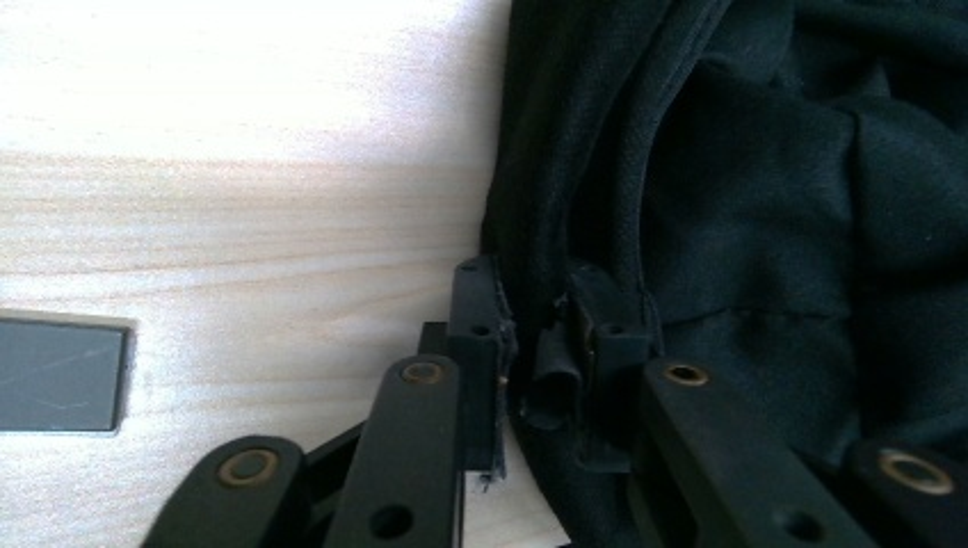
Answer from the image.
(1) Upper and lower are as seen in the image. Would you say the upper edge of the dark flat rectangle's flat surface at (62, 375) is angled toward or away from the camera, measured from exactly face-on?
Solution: Toward the camera.
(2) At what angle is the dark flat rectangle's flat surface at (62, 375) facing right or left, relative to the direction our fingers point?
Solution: Right by 21°.
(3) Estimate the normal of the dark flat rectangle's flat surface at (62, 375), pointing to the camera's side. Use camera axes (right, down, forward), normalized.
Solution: [0.35, 0.12, -0.93]
